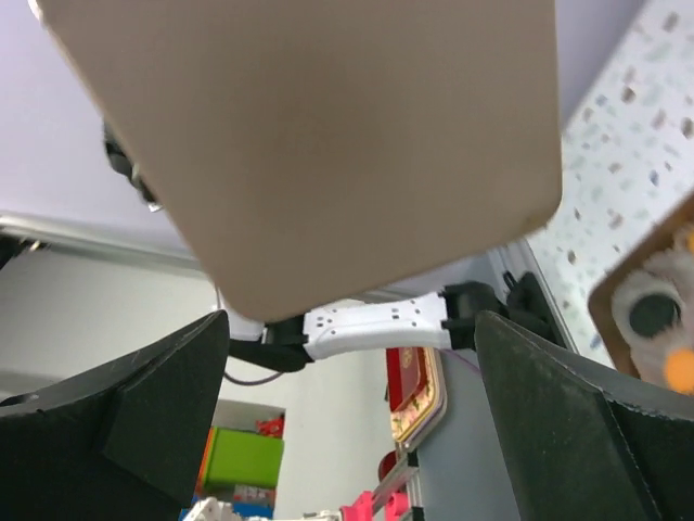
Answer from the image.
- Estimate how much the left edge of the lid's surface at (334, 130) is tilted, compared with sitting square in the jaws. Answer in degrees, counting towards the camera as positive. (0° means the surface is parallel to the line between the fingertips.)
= 8
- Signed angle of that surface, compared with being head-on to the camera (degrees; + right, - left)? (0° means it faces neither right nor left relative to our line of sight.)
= 5
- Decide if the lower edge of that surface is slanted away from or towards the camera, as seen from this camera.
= away
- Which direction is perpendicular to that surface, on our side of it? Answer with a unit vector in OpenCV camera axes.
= (0.12, 0.54, -0.83)
